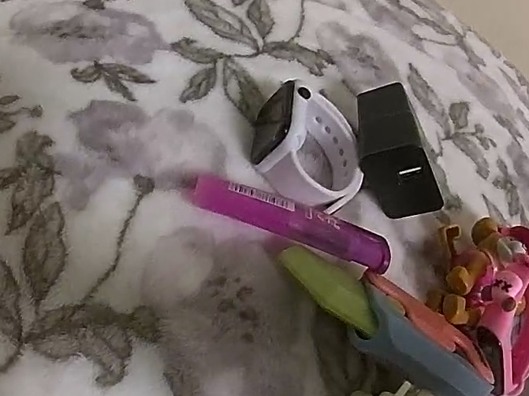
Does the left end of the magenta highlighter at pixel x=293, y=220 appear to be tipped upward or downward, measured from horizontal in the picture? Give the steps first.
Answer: Ends: left x=193, y=187; right x=390, y=260
Result: up
